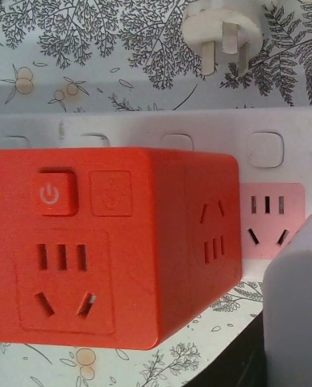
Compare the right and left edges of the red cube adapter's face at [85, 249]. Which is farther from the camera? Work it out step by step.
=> Normal (right, down, forward): [-0.57, 0.08, -0.82]
Result: Left
